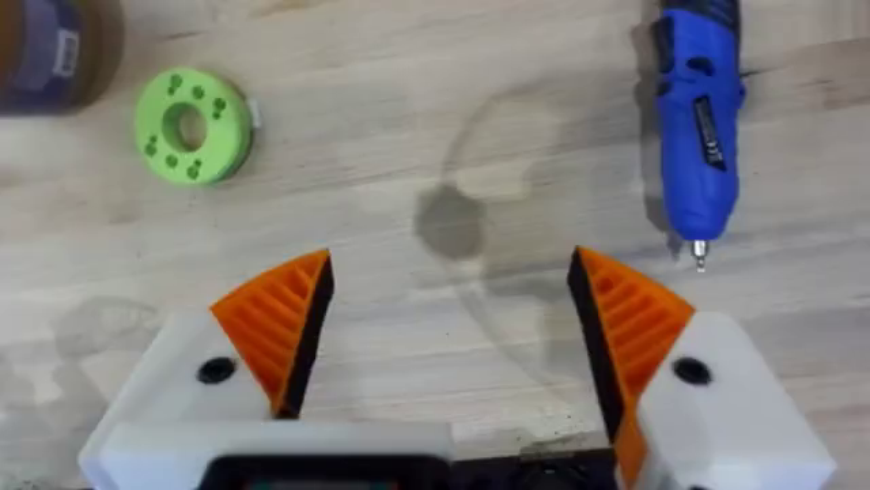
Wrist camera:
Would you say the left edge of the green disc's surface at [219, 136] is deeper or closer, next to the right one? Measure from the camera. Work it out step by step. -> Normal (right, down, forward): (-0.13, 0.18, -0.97)
Result: Deeper
